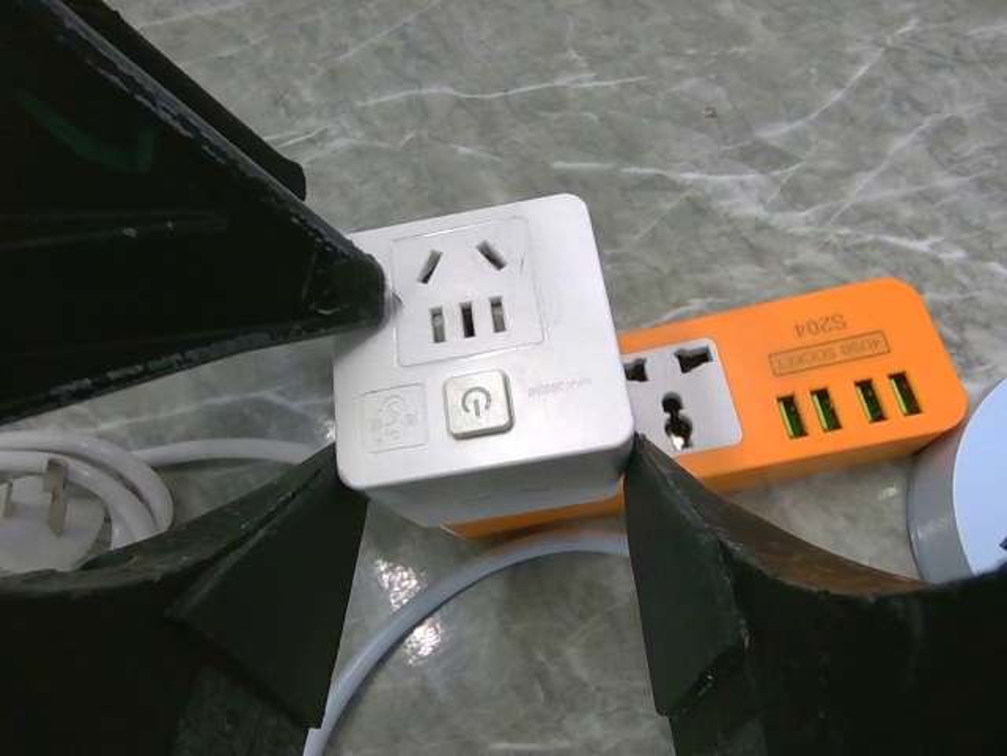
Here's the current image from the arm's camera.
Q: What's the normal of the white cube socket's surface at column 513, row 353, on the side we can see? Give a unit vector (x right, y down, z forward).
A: [-0.17, -0.30, -0.94]
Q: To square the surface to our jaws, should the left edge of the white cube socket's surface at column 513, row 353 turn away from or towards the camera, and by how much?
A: turn it 8° towards the camera
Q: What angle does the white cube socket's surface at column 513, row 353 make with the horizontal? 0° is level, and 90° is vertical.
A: 3°
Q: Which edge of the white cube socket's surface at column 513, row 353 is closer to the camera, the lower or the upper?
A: lower
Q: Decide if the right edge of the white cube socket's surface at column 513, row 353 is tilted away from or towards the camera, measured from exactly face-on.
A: towards
